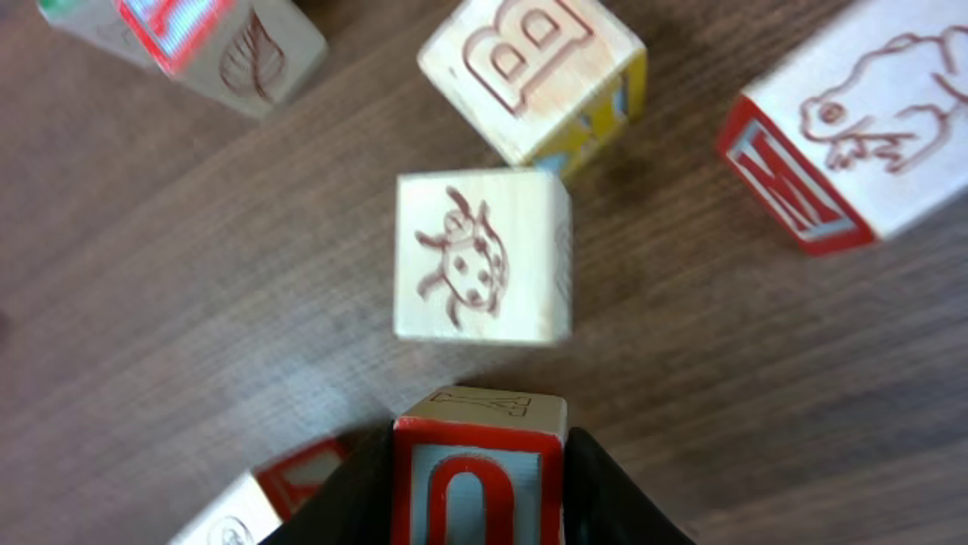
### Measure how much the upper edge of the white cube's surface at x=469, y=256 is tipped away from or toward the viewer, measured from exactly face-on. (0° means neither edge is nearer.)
away from the viewer by 3°

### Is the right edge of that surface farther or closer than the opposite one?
closer

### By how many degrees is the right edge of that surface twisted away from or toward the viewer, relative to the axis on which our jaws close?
toward the viewer by 16°

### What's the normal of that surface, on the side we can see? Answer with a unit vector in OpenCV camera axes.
[-0.28, -0.02, -0.96]

